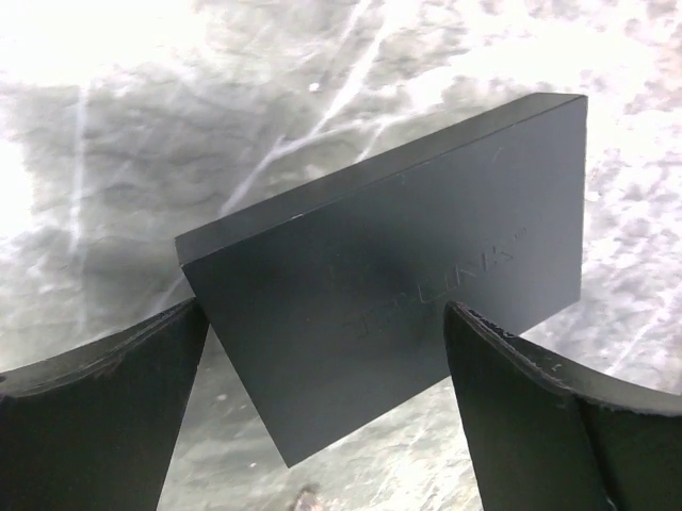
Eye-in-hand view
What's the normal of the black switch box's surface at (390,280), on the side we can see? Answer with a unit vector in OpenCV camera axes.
x=0.40, y=0.35, z=-0.85
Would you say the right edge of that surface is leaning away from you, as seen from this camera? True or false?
true
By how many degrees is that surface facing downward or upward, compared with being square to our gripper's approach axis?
28° upward
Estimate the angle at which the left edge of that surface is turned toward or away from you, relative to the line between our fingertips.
24° toward me
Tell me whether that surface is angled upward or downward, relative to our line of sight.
downward
